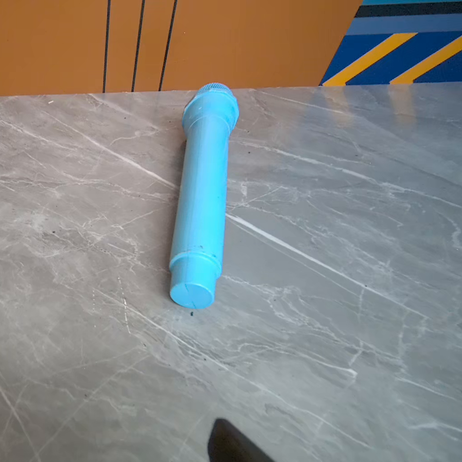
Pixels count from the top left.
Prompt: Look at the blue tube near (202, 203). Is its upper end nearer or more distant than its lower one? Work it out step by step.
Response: Ends: upper (215, 83); lower (190, 308)
Axis, lower to upper (right, down, forward): [0.01, -0.71, 0.71]
Result: more distant

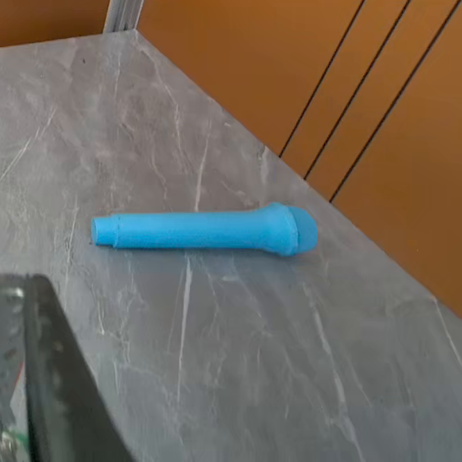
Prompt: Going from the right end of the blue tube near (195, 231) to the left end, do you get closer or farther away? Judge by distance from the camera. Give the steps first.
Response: Ends: left (91, 233); right (317, 229)
Axis, right to left (right, down, forward): [-0.88, 0.09, -0.47]
Result: closer

